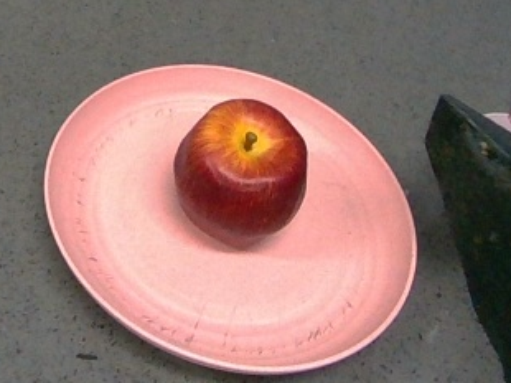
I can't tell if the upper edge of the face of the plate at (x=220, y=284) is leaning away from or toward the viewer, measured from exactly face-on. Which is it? Away.
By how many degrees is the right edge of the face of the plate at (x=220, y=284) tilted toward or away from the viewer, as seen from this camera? 13° away.
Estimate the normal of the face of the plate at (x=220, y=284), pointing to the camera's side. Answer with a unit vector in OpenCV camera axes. [0.22, -0.61, -0.76]
